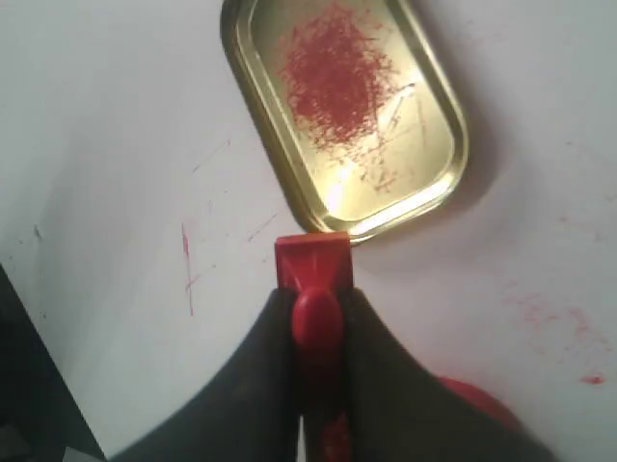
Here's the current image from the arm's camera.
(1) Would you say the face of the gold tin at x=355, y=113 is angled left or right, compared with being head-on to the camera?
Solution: Left.
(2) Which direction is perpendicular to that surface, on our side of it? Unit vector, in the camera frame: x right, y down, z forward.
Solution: x=-0.58, y=0.08, z=-0.81
